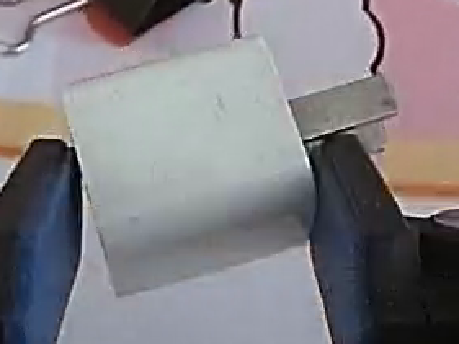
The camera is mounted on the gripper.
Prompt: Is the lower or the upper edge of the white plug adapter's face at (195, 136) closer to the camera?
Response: lower

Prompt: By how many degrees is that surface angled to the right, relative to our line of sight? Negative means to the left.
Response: -2

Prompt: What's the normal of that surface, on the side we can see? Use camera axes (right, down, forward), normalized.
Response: [-0.01, -0.41, -0.91]

